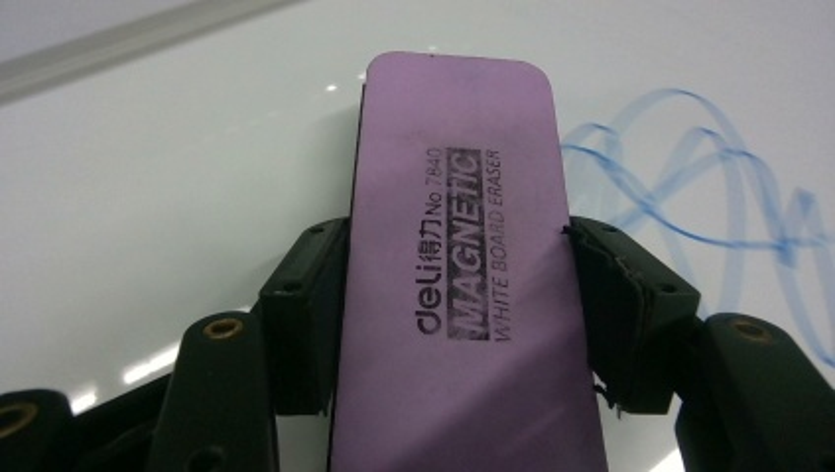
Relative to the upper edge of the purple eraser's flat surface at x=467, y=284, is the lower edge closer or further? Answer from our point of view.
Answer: Closer.
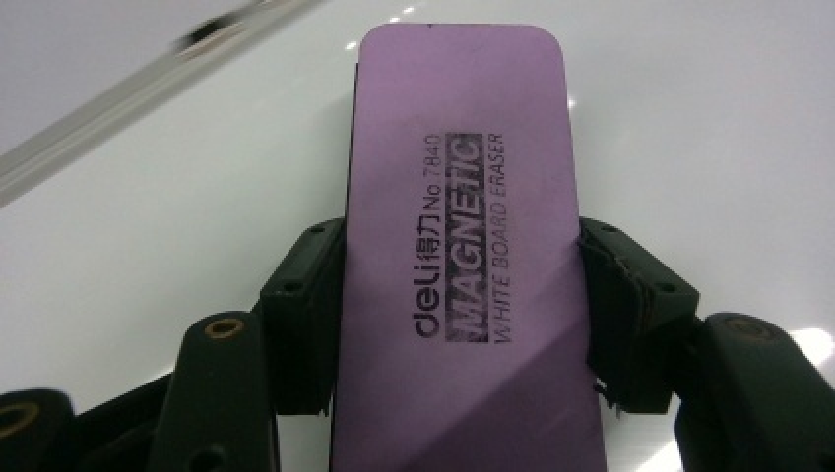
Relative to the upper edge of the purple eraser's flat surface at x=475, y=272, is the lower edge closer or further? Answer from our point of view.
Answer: Closer.
